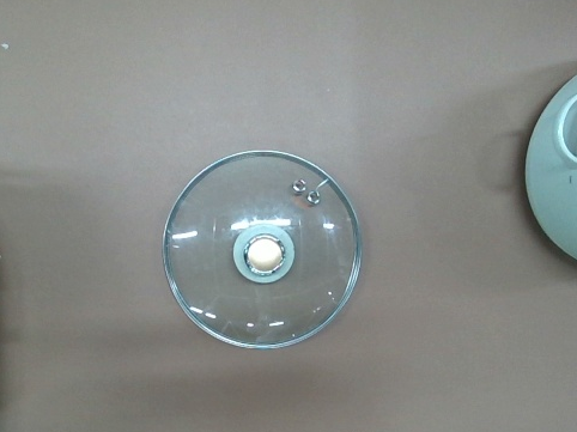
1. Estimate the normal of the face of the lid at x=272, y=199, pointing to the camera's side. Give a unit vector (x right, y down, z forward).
(0.10, 0.00, -0.99)
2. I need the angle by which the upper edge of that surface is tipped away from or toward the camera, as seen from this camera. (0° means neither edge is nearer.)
2 degrees away from the camera
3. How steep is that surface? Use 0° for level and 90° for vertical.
0 degrees
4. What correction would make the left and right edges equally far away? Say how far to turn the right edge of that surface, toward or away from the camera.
Turn it 4 degrees toward the camera
